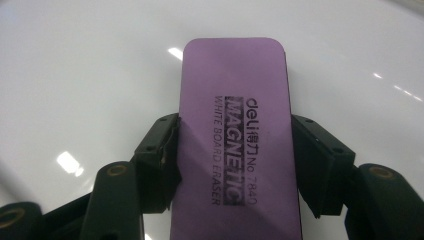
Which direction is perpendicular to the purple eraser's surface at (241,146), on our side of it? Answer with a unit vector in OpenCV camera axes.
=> x=-0.05, y=-0.25, z=-0.97
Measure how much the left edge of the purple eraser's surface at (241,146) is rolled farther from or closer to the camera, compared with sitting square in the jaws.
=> farther by 3 degrees
